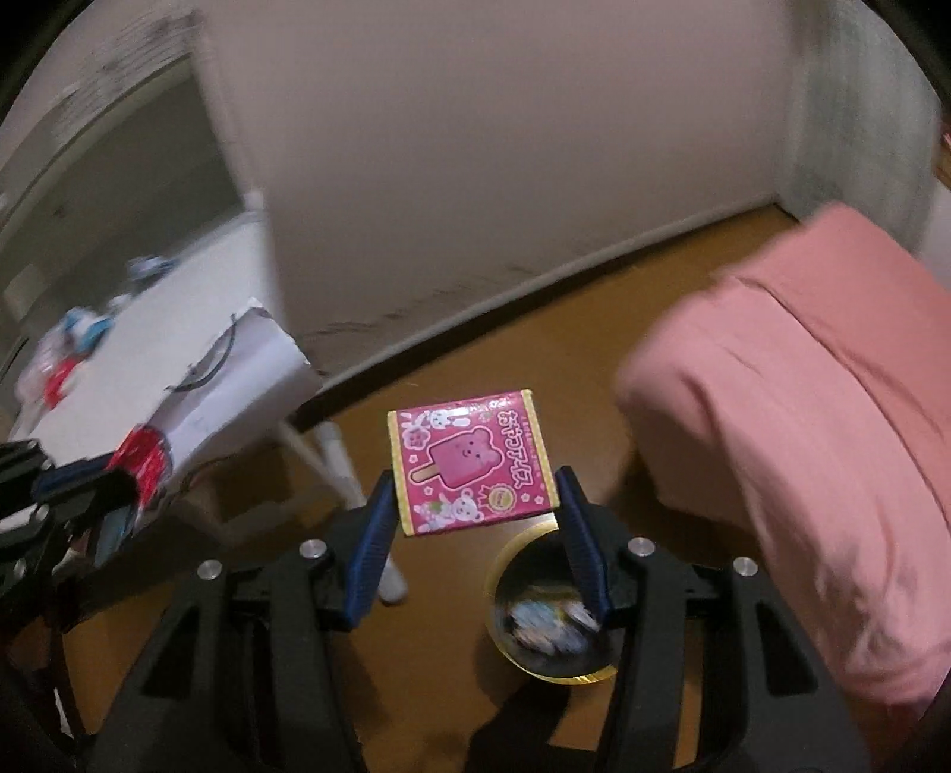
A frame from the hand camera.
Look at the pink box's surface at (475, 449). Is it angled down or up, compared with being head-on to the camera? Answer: Up
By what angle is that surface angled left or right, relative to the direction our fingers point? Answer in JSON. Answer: {"direction": "right", "degrees": 2}
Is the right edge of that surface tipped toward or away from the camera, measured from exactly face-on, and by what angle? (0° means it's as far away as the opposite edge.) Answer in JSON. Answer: {"direction": "away", "degrees": 2}
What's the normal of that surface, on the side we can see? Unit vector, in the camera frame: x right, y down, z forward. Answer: x=0.03, y=-0.48, z=-0.88
